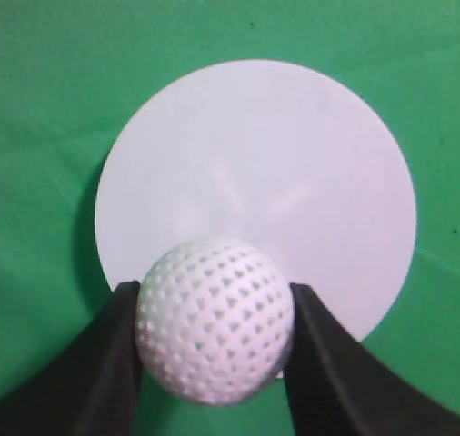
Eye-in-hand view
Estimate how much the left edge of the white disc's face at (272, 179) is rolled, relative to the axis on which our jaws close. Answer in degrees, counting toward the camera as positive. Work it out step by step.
Normal (right, down, forward): [-0.07, 0.12, -0.99]
Line between the fingertips: [1.00, 0.01, 0.04]
Result: -6
